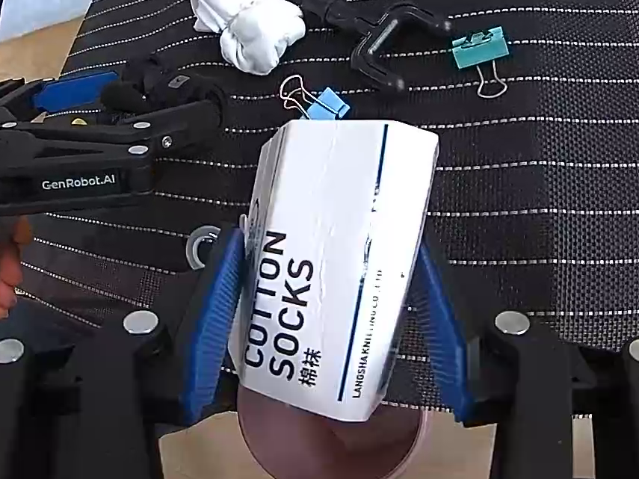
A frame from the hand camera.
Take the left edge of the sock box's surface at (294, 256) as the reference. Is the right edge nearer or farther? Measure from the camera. nearer
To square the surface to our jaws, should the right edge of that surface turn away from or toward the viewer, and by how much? turn it 25 degrees away from the viewer
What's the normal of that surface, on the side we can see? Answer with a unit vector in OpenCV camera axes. [-0.42, -0.01, -0.91]
